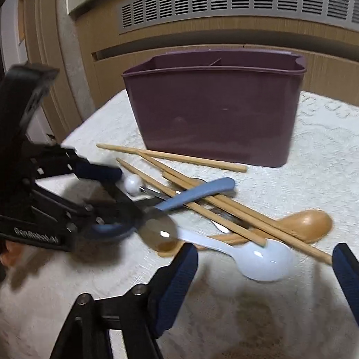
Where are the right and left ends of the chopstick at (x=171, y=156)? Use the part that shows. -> (x=247, y=169) and (x=96, y=145)
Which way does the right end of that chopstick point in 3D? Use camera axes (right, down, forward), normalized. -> x=0.86, y=0.18, z=-0.48
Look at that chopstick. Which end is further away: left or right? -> Left
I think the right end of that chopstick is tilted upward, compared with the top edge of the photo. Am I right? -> No
